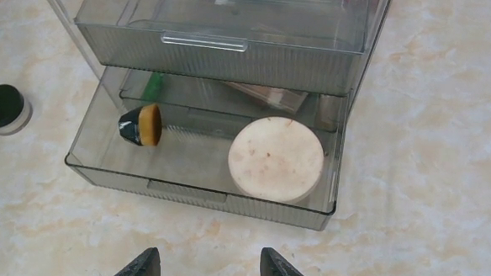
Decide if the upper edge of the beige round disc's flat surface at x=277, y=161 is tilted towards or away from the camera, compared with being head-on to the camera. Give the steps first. Normal (right, down, forward): [-0.07, -0.47, -0.88]
Result: away
